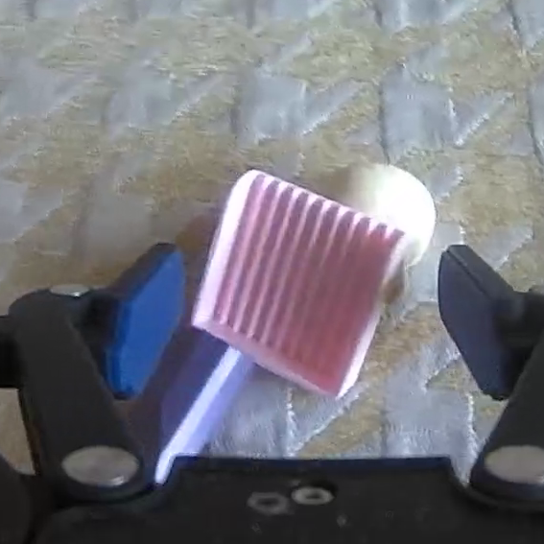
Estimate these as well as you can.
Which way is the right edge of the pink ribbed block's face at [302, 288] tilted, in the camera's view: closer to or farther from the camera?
closer
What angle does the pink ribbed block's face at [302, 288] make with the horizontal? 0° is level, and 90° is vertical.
32 degrees
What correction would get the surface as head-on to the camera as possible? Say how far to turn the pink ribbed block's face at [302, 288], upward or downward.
turn it up by 12 degrees
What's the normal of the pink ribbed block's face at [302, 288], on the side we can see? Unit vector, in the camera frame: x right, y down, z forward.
(-0.21, 0.18, -0.96)
